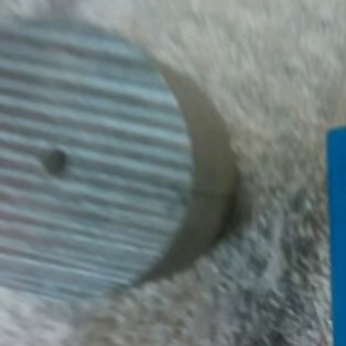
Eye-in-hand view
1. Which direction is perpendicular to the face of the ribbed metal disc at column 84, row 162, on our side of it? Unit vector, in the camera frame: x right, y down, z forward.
(-0.33, 0.02, -0.95)
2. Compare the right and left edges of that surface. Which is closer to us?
The right edge.
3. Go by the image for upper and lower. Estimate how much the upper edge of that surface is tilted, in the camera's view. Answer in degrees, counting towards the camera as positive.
0
